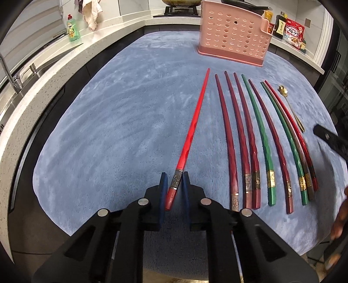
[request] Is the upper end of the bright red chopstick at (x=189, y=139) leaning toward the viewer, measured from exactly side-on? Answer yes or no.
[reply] no
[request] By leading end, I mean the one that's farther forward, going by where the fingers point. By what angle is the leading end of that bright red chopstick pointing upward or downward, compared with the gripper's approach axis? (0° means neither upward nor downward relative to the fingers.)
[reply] up by 44°
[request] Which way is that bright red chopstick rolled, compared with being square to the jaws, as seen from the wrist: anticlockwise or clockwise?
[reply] clockwise
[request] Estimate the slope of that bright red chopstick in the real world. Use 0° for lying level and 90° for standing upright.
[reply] 0°
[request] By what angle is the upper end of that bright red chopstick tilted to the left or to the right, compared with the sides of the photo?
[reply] right by 17°
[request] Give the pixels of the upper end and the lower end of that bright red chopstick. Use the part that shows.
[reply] (x=209, y=68) and (x=166, y=210)
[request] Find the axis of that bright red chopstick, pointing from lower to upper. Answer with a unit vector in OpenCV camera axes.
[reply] [0.30, -0.82, 0.49]
